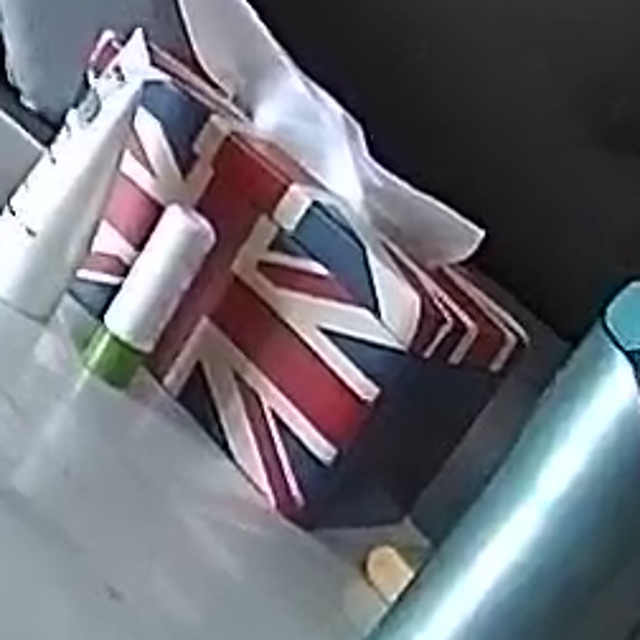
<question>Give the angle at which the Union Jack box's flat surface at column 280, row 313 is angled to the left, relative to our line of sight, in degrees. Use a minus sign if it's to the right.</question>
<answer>27</answer>
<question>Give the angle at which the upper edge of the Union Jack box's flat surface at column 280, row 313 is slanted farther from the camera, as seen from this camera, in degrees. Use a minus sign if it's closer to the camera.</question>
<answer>2</answer>
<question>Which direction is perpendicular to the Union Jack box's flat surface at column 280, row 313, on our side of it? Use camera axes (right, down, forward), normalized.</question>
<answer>[-0.43, -0.03, -0.90]</answer>
